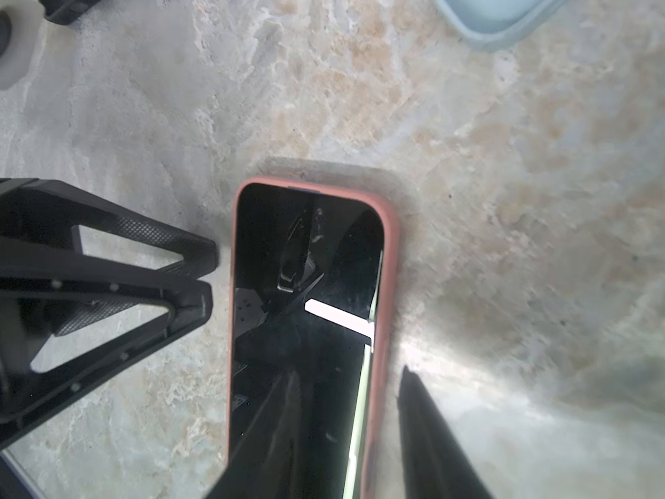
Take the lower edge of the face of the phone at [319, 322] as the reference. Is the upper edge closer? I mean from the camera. Yes.
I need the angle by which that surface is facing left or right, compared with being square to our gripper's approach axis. 29° left.
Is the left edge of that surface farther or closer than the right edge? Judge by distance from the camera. Farther.
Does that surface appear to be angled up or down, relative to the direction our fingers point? Up.
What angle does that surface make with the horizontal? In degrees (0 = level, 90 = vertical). 1°.
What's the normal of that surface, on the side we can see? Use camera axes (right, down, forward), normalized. [-0.49, 0.21, -0.85]
